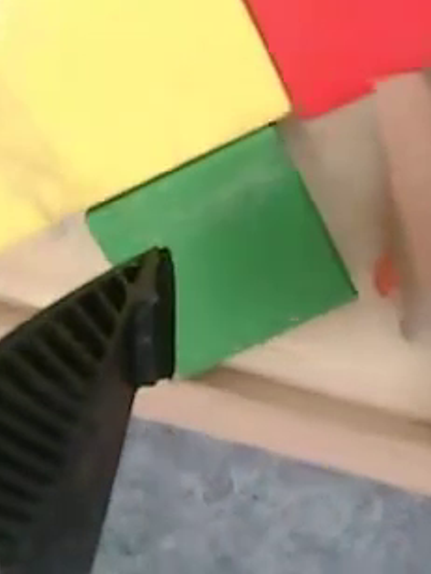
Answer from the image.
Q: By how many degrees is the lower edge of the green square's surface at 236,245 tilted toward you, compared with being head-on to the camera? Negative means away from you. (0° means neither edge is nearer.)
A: -27
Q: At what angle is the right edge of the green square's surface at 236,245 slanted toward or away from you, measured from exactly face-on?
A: Away by 4°
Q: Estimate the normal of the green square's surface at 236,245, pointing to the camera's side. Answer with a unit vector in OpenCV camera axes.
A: [0.04, 0.49, -0.87]
